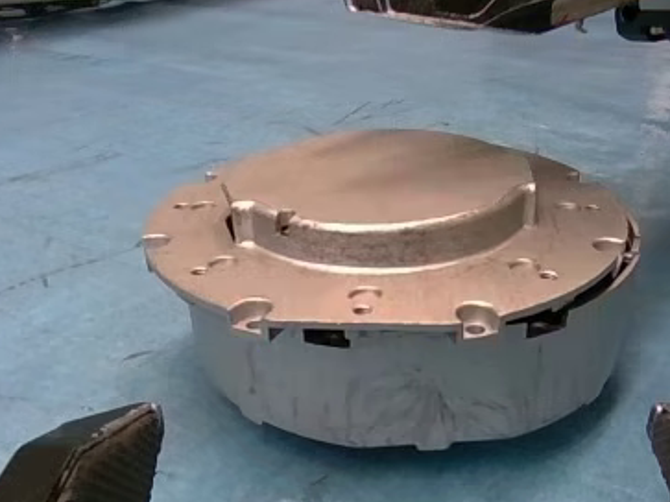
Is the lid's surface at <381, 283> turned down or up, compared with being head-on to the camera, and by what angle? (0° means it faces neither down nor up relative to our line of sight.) 61 degrees up
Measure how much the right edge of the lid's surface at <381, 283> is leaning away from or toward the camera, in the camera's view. 1 degree toward the camera
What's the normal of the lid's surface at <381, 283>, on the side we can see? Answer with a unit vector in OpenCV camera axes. x=-0.05, y=-0.90, z=-0.44
